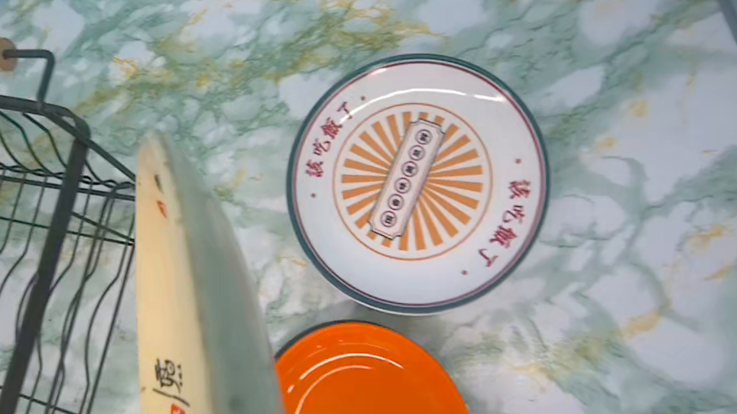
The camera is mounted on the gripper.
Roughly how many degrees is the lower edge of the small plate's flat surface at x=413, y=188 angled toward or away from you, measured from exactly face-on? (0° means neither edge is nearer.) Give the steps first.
Normal (right, down, forward): (-0.13, -0.27, -0.96)
Result: toward by 17°
